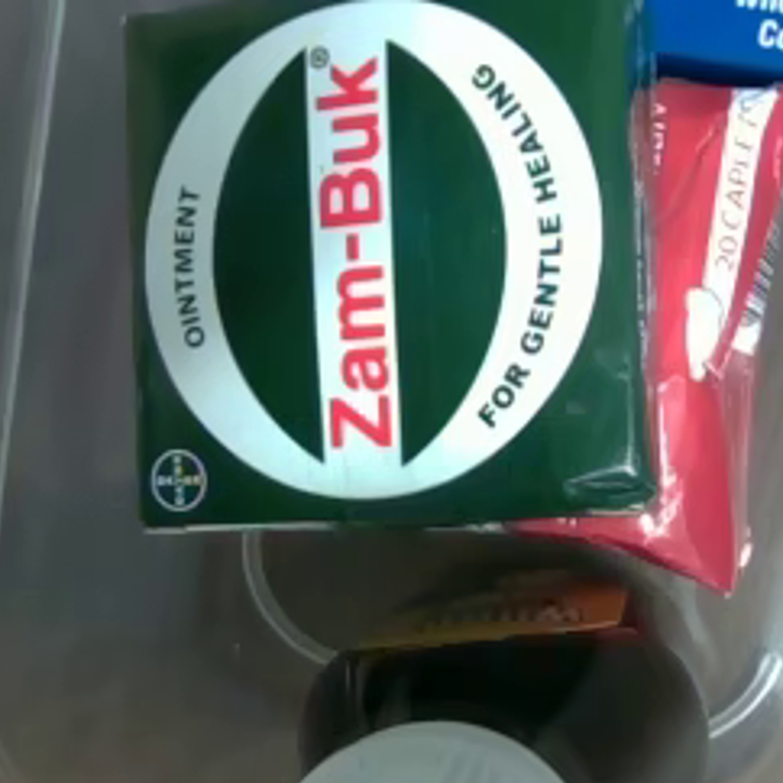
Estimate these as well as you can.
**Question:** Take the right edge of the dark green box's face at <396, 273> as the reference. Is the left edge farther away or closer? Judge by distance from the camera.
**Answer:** farther away

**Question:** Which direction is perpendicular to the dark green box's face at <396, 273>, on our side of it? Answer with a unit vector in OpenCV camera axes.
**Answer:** (-0.28, -0.03, -0.96)

